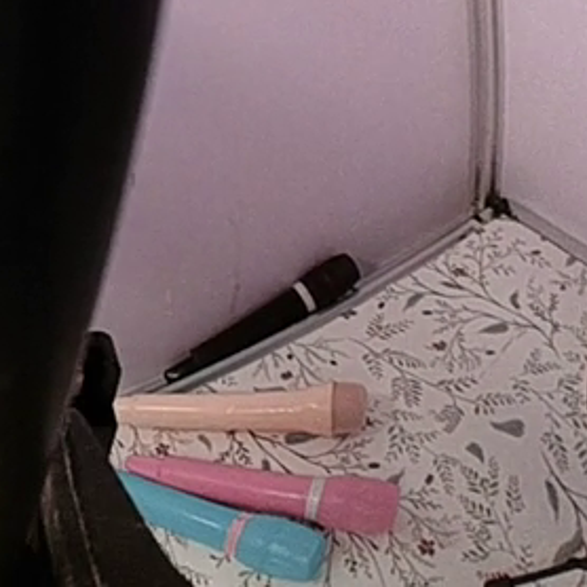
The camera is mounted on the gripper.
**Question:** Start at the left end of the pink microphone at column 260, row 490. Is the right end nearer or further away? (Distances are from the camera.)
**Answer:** nearer

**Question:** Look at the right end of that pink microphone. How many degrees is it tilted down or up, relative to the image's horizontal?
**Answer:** down by 11 deg

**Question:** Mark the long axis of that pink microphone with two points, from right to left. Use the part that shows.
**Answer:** column 395, row 512 and column 127, row 461

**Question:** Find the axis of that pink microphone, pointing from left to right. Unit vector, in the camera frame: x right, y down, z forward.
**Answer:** (0.96, 0.08, -0.27)

